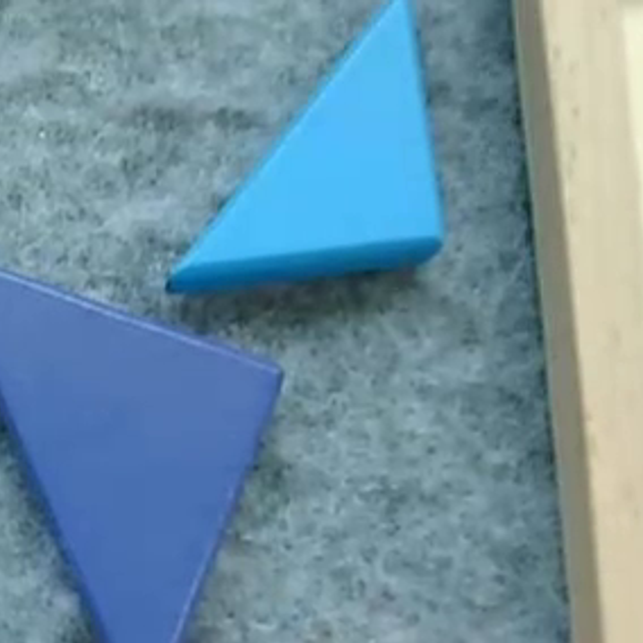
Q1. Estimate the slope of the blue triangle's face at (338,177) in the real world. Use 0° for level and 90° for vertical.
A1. 1 degree

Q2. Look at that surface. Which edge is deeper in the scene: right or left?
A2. right

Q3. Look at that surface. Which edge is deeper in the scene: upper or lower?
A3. upper

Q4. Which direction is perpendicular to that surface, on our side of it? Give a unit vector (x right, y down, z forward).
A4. (0.19, -0.28, -0.94)

